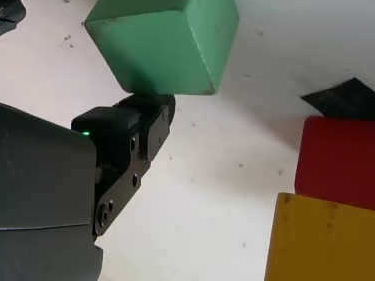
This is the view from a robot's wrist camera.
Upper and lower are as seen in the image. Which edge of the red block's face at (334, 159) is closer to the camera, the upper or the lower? lower
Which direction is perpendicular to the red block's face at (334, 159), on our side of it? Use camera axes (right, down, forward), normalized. (-0.27, -0.57, -0.78)
